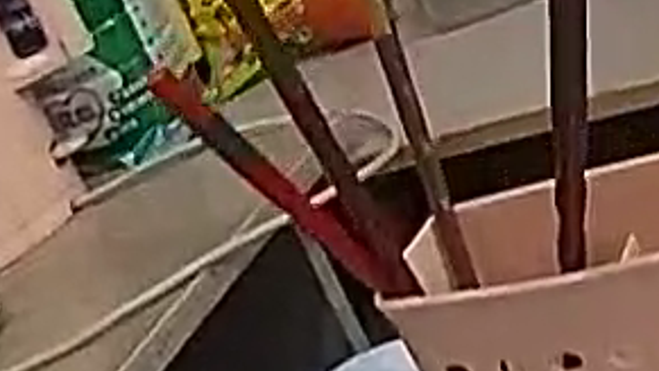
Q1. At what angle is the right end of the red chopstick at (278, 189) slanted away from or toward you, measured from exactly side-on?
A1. Away by 27 degrees.

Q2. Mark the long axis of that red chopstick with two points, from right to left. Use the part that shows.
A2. (405, 304) and (152, 74)

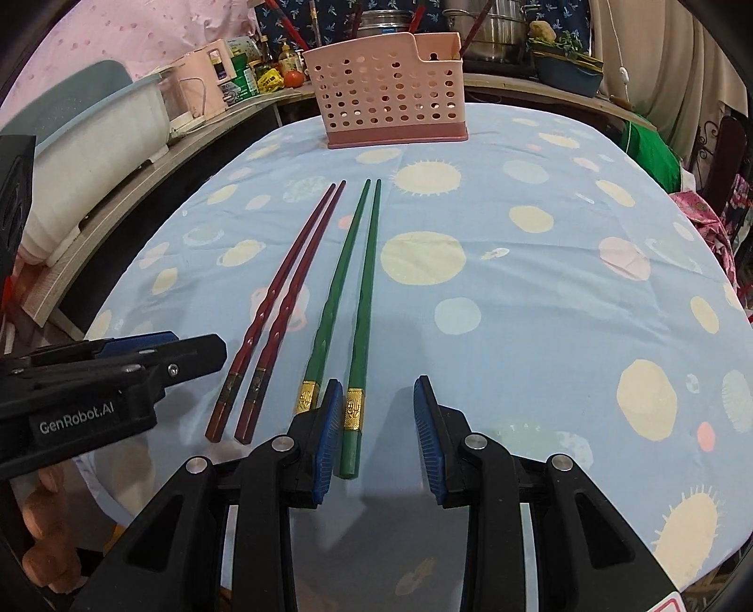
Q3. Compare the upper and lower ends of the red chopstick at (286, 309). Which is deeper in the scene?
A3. Upper.

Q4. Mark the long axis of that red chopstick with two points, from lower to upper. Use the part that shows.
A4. (241, 443) and (344, 180)

